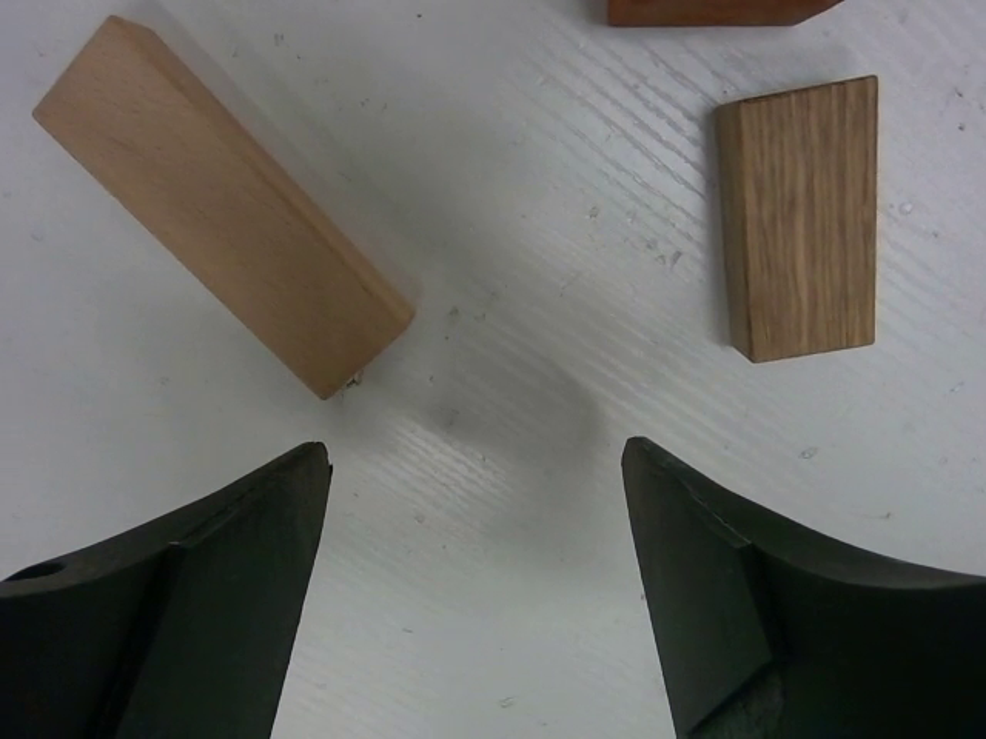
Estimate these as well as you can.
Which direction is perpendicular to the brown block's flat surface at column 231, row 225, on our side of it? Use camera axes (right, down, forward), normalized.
(-0.03, 0.34, -0.94)
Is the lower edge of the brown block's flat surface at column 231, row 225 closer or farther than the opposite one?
Farther
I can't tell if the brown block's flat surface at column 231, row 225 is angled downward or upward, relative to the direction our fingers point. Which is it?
Upward
